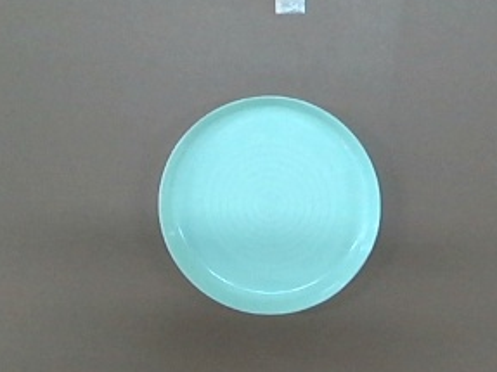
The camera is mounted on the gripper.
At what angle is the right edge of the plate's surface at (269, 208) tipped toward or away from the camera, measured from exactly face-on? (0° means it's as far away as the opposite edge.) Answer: 2 degrees toward
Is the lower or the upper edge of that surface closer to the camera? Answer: Upper
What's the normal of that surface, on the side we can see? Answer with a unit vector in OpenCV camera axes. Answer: x=-0.07, y=0.17, z=-0.98
